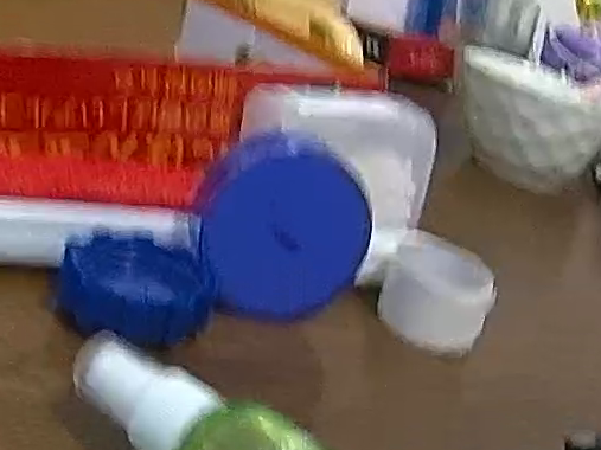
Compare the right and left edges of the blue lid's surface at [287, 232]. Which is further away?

right

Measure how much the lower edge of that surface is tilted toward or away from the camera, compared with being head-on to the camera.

23 deg away

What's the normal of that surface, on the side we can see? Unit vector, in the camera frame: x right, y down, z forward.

(0.31, 0.37, -0.88)

